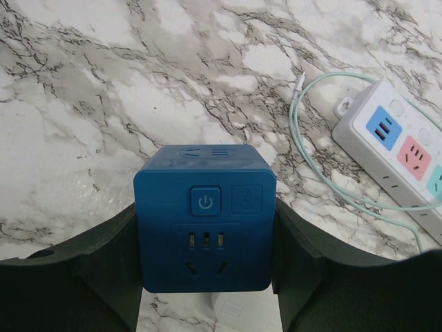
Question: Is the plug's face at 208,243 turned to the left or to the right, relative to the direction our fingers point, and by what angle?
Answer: 5 degrees right.

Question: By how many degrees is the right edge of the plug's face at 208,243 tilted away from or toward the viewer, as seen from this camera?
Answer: 1 degree away.

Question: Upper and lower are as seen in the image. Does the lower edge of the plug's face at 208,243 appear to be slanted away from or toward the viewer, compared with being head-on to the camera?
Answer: Away.

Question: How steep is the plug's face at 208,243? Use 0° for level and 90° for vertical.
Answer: 26 degrees.

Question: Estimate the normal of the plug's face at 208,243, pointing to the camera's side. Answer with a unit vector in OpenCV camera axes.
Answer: [0.06, 0.16, -0.99]

